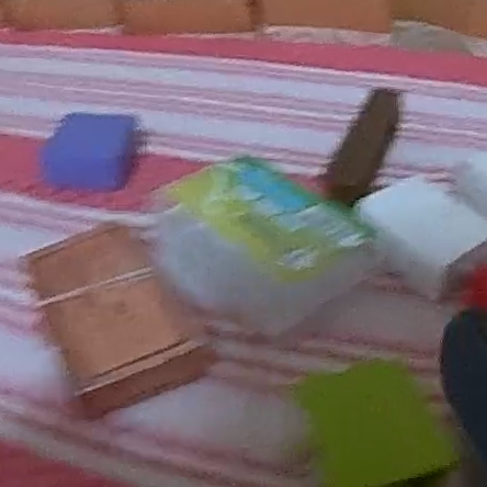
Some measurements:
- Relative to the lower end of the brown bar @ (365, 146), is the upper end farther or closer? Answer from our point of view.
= Farther.
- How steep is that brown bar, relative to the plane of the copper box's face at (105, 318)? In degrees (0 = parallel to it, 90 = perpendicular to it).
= 1°.
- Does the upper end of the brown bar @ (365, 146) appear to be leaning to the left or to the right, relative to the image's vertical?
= To the right.
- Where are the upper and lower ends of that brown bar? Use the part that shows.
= (393, 87) and (336, 204)
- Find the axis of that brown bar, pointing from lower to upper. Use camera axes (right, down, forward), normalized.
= [0.40, -0.59, 0.70]
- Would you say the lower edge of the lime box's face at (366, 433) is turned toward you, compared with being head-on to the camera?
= Yep.
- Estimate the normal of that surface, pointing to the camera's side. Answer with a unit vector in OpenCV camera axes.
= [-0.02, -0.78, -0.63]
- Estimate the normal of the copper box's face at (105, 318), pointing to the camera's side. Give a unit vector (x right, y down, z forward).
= [-0.04, -0.76, -0.65]
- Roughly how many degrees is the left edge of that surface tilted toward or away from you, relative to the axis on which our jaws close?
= Away from me by 7°.
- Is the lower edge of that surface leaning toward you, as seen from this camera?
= Yep.
